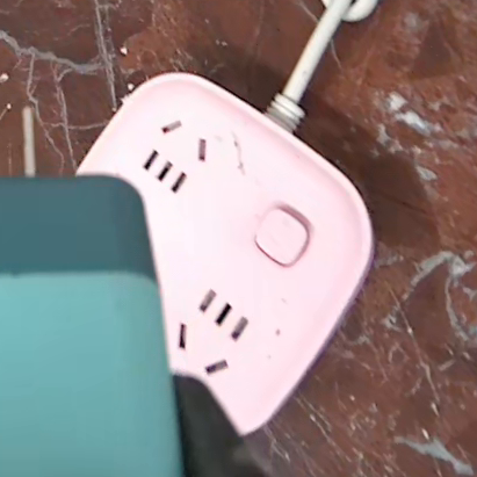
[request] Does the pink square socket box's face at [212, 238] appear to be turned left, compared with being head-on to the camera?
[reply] yes
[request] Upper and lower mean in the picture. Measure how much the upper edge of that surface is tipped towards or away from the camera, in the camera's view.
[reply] 5° away from the camera
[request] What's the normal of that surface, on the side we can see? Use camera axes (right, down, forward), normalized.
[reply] x=-0.14, y=-0.08, z=-0.99
